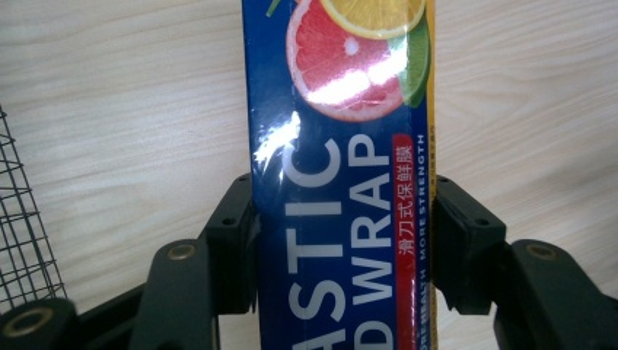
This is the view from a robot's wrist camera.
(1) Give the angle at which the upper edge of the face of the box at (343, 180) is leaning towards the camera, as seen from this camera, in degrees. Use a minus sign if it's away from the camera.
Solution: 3
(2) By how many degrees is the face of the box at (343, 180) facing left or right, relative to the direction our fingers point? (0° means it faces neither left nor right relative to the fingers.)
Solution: 2° left
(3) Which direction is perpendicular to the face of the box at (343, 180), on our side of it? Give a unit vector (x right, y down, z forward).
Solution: [-0.03, 0.03, -1.00]
